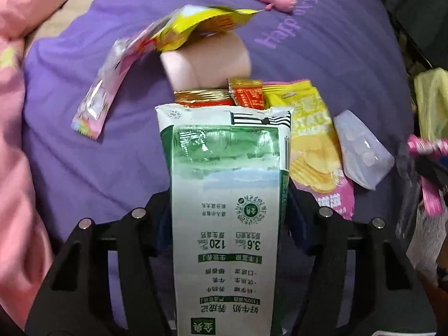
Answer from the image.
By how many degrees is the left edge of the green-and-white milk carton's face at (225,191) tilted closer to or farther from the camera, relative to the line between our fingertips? 0 degrees
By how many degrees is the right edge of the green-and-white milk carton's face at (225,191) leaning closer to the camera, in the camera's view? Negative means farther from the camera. 1
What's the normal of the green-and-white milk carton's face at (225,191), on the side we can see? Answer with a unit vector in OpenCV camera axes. (-0.02, -0.10, -0.99)
